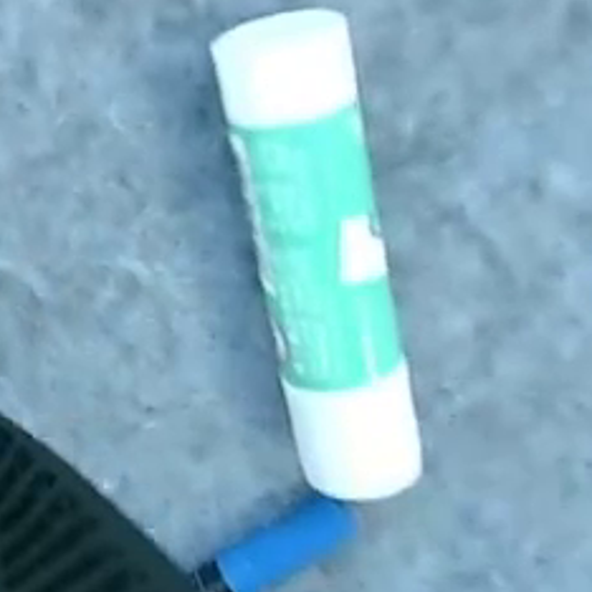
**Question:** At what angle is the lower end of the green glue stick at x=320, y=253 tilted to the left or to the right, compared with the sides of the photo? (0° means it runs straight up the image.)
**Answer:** right by 11°

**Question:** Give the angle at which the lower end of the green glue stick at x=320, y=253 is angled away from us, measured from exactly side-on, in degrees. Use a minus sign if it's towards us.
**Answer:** 26

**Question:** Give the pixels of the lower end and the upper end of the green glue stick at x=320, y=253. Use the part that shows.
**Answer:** x=367, y=500 and x=275, y=15

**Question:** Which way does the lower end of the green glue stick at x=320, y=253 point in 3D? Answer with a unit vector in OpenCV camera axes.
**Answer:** [0.16, 0.88, 0.45]

